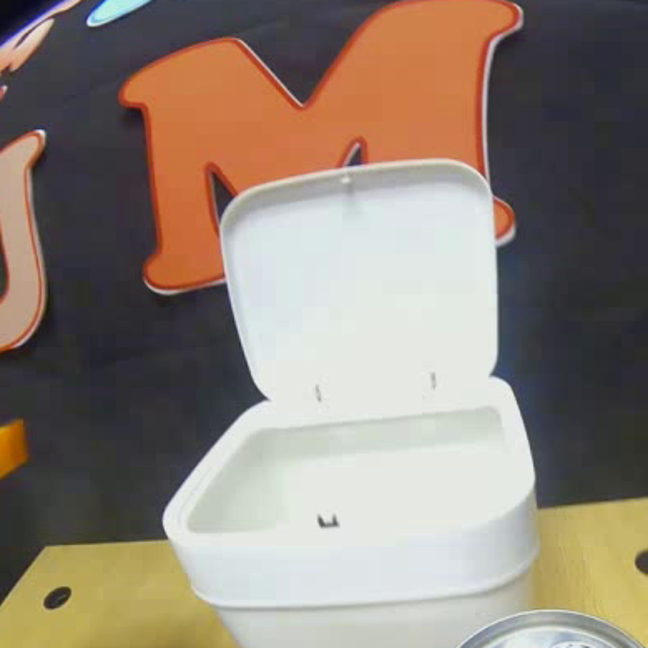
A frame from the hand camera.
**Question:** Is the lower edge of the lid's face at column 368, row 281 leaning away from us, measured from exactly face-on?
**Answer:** Yep

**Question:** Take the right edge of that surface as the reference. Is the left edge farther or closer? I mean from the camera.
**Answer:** Farther

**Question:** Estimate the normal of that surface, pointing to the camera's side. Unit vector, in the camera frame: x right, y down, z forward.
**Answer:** x=-0.24, y=0.26, z=-0.93

